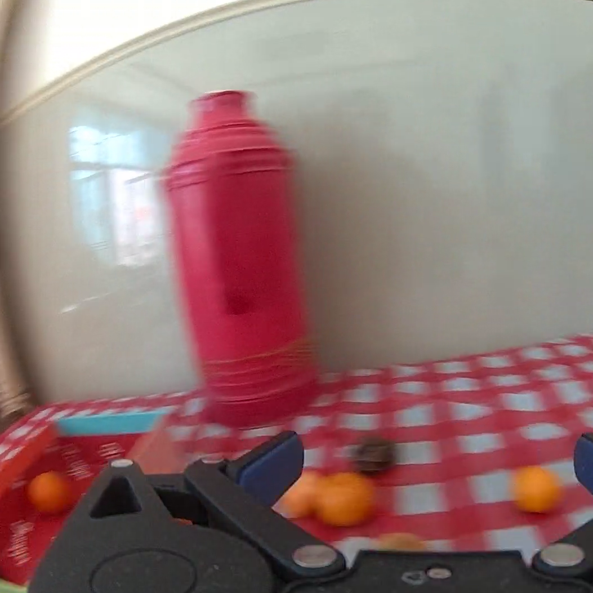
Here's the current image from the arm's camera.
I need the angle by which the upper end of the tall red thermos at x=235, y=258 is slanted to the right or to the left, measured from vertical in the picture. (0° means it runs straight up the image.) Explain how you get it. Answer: Ends: upper x=218, y=91; lower x=273, y=424
Result: to the left by 9 degrees
